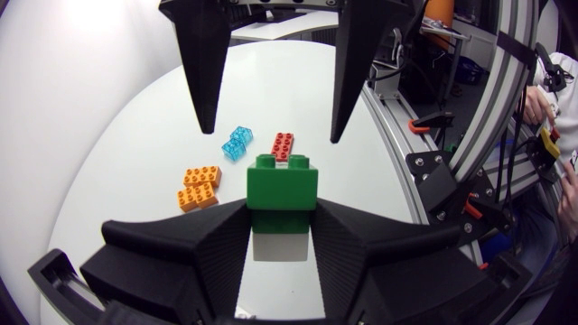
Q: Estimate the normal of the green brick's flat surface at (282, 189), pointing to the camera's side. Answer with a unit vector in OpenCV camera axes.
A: [0.05, 0.05, -1.00]
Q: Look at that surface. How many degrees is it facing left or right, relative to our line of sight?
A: 1° right
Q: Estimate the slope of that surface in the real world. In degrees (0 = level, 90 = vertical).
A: 44°
